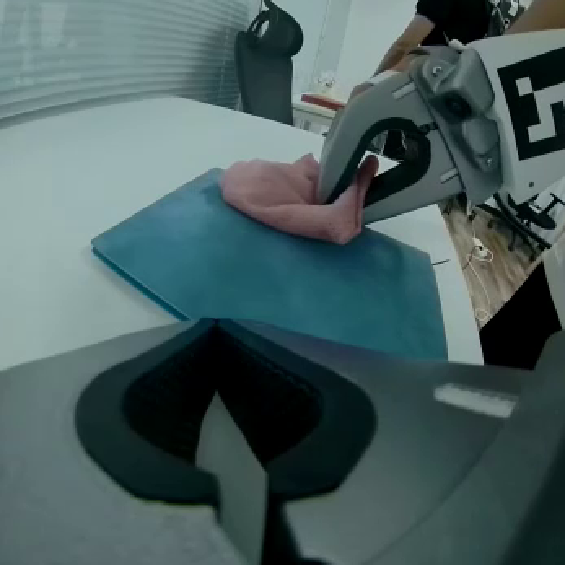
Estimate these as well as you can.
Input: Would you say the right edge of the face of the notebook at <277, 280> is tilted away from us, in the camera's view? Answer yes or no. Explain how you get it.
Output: Normal (right, down, forward): x=0.31, y=-0.60, z=-0.73
Result: Yes.
